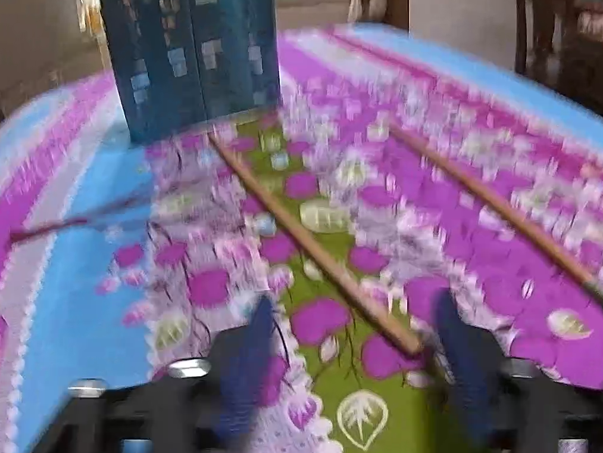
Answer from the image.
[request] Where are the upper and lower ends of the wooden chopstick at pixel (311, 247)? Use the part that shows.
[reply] (210, 134) and (419, 355)
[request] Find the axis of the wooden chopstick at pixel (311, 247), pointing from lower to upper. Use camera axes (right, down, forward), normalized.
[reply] x=-0.49, y=-0.50, z=0.72
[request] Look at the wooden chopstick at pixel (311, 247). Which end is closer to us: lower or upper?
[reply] Lower.
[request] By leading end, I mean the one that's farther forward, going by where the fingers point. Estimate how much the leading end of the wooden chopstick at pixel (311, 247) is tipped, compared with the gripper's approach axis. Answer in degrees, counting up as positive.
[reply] 18
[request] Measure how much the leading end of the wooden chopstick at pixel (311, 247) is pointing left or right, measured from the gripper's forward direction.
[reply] Left by 36°.
